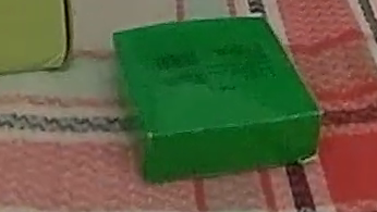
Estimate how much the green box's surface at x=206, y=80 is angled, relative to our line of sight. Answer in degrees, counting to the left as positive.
-7
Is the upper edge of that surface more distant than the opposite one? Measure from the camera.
yes
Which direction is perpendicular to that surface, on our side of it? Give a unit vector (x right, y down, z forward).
(0.07, -0.78, -0.63)
